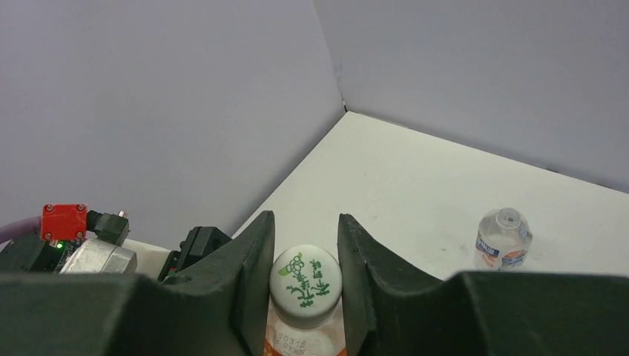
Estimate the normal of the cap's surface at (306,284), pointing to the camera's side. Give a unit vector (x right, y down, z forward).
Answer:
[-0.01, -0.57, -0.82]
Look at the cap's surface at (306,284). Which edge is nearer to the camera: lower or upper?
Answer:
The lower edge.
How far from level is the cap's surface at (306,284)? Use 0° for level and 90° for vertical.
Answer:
17 degrees.
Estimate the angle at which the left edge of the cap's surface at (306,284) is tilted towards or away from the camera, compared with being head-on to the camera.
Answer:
2 degrees away from the camera.
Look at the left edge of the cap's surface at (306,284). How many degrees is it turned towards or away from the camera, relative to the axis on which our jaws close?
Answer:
1 degree away from the camera.
